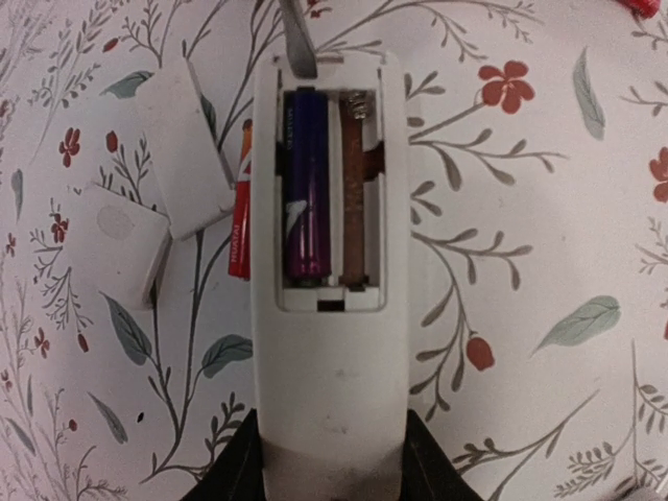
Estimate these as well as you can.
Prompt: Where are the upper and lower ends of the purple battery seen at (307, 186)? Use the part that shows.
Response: (306, 89) and (309, 284)

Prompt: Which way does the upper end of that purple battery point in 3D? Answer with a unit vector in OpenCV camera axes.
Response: (-0.02, -1.00, 0.00)

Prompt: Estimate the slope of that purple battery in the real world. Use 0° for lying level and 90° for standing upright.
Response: 0°

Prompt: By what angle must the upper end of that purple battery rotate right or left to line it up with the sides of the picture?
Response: turn it 1° right

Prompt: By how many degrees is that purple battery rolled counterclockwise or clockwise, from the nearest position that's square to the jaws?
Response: 1° counterclockwise

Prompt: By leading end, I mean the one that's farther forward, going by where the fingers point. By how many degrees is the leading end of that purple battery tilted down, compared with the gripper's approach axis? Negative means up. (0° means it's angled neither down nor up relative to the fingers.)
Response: -64

